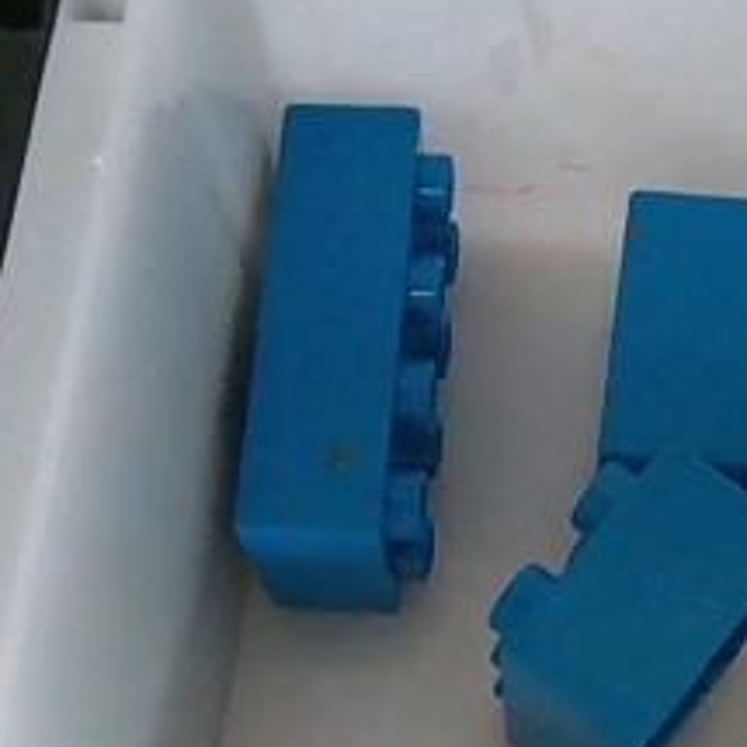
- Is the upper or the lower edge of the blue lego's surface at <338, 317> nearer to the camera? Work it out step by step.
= Normal (right, down, forward): (-0.09, -0.44, -0.89)
Result: the lower edge
